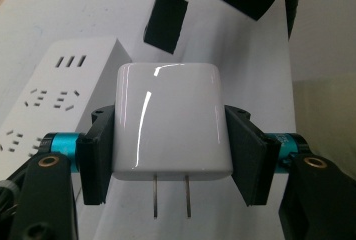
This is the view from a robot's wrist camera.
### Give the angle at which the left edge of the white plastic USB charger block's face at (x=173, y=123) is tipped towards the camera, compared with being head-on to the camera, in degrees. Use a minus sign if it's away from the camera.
5

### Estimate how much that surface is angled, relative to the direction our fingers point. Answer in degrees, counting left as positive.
2

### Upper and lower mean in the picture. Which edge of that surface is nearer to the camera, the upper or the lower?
the lower edge

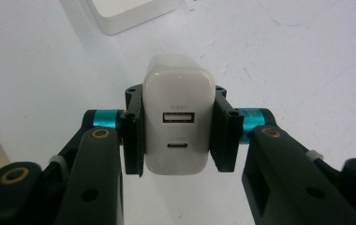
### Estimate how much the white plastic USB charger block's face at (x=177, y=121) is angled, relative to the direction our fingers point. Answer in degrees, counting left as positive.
0

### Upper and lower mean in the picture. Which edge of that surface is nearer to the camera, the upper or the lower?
the upper edge

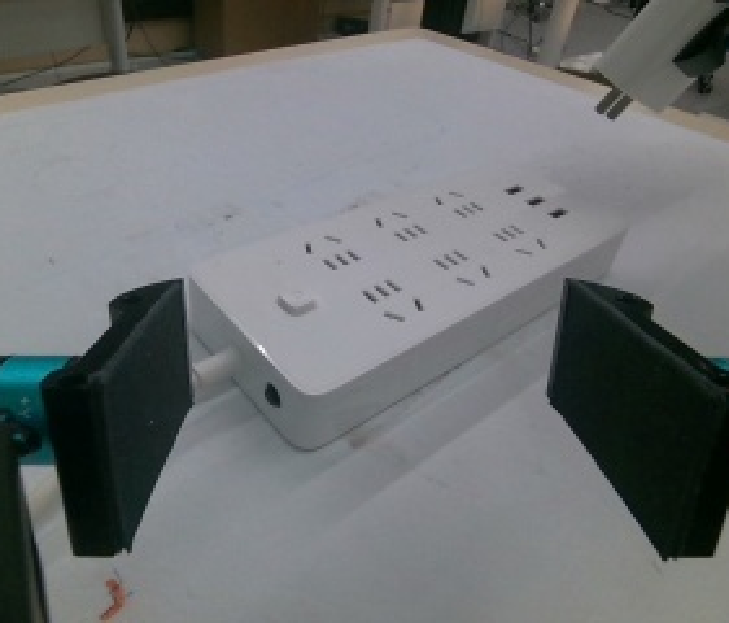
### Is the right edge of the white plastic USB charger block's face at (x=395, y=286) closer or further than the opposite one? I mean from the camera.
further

